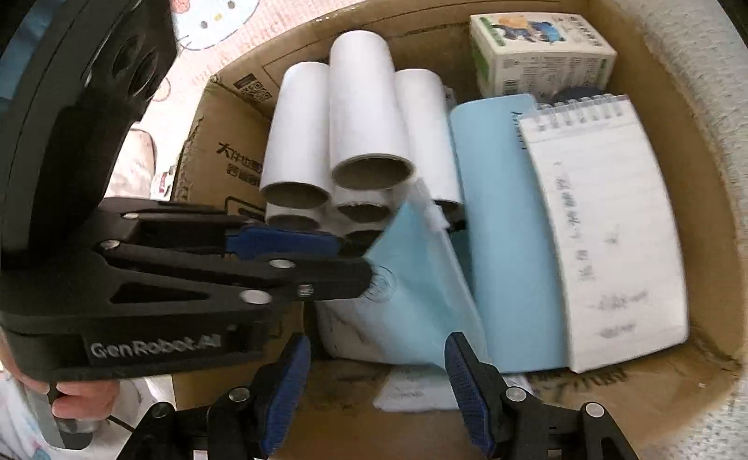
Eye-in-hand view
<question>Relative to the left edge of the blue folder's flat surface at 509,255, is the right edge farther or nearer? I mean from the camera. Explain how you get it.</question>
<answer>Normal (right, down, forward): (-0.65, -0.12, -0.75)
Result: Nearer</answer>
